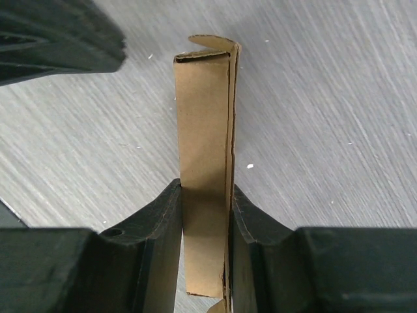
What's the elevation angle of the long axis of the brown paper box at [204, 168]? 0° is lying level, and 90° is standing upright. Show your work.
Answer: Ends: lower [203, 306]; upper [205, 35]
Axis, upper to lower (right, down, forward): [-0.01, 0.93, 0.36]
Up: [0.02, 0.29, -0.96]
Result: 4°.
